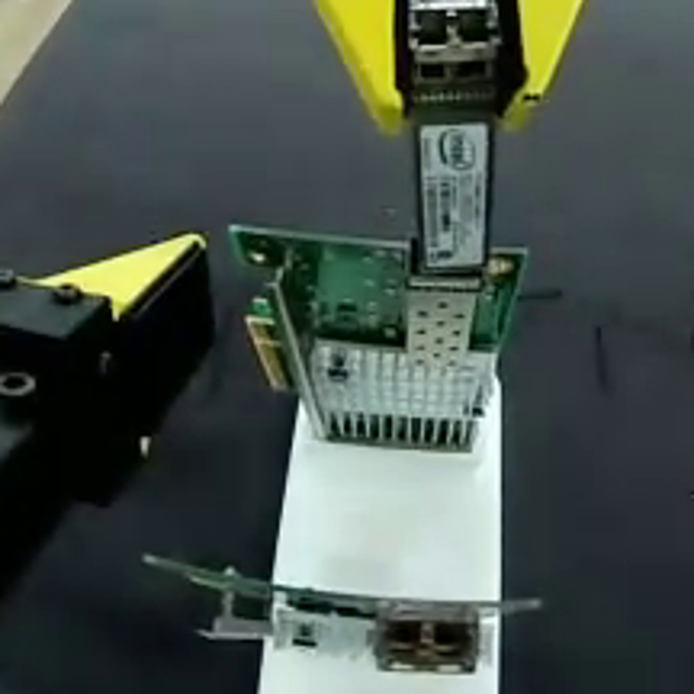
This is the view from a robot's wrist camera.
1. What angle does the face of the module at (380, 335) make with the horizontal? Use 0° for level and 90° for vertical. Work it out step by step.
Normal (right, down, forward): (-0.16, 0.88, -0.45)
Up: (-0.06, -0.42, -0.91)
Result: 87 deg
